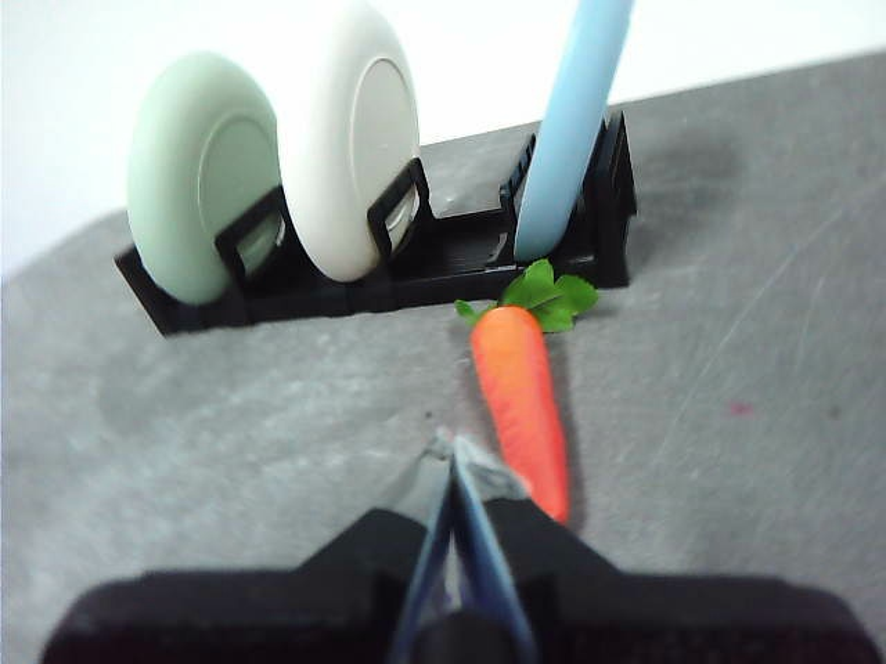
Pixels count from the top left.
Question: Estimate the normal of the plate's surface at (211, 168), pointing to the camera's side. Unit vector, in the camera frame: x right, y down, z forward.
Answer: x=0.95, y=0.22, z=-0.21

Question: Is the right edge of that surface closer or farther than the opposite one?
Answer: farther

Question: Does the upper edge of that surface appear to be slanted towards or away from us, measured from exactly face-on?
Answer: towards

